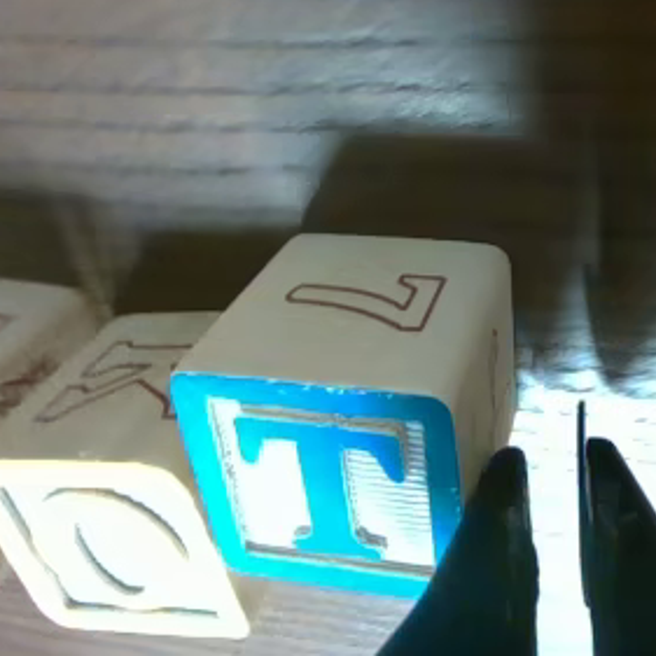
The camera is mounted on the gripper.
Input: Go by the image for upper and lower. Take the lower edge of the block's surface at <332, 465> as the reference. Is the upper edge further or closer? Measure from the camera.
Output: Closer
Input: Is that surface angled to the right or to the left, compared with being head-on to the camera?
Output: Left
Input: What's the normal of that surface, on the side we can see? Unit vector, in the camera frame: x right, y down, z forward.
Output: x=-0.35, y=0.51, z=-0.79
